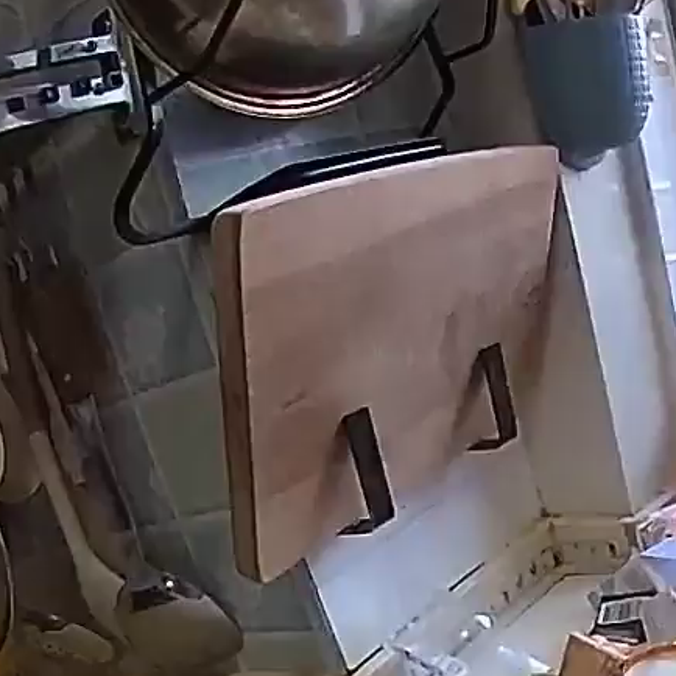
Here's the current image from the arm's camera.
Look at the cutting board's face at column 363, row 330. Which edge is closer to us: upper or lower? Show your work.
Normal (right, down, forward): x=0.75, y=0.19, z=-0.63
Result: upper

